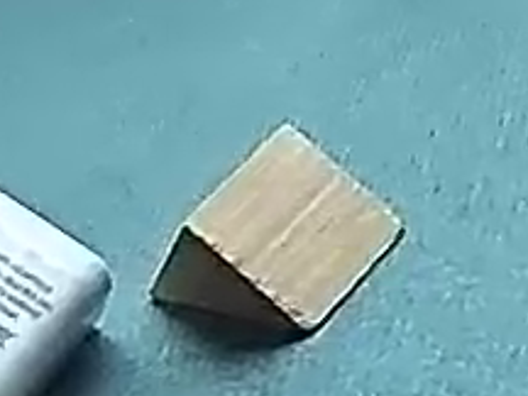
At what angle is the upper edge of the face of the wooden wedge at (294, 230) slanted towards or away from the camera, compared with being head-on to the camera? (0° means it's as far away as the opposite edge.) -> away by 27 degrees
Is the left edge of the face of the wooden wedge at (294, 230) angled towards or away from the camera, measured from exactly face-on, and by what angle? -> towards by 20 degrees
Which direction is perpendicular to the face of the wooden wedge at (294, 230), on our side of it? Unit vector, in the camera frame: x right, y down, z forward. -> x=0.29, y=-0.46, z=-0.84
